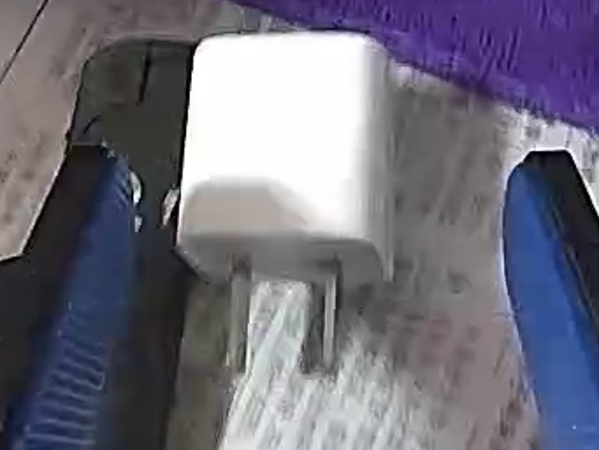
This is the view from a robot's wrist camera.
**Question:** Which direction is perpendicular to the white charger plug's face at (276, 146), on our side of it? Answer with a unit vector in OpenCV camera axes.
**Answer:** x=-0.22, y=-0.26, z=-0.94

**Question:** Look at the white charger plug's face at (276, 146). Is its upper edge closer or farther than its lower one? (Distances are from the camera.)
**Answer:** farther

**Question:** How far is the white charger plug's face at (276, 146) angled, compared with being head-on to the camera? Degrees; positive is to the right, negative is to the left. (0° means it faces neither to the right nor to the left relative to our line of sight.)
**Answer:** -15

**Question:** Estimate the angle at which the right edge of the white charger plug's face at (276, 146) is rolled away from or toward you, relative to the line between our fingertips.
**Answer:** toward by 12°

